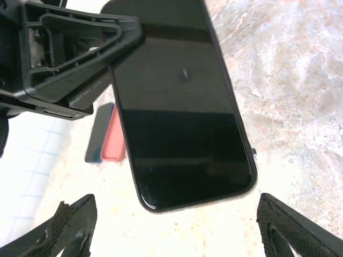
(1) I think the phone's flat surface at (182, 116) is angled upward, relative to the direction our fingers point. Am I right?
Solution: yes
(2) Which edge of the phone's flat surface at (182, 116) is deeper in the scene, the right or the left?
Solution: left
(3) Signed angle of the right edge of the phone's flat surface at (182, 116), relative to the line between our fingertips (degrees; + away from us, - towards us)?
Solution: -11
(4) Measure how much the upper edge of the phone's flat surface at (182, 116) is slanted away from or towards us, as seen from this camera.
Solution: 8° away
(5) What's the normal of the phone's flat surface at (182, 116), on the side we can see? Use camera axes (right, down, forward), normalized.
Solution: [-0.21, -0.09, -0.97]
